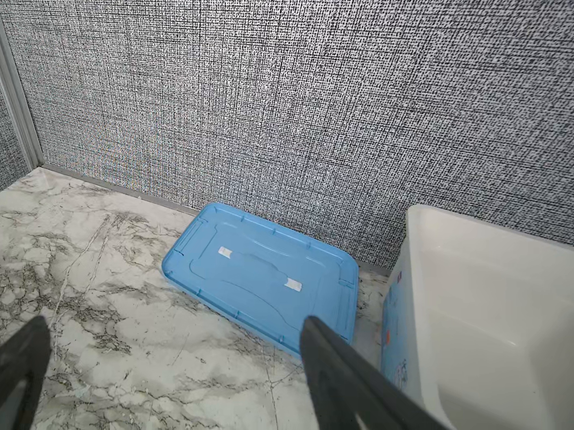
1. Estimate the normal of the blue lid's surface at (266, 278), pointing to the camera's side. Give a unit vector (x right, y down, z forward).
[0.21, -0.75, -0.62]
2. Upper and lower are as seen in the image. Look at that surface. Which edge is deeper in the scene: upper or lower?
Upper
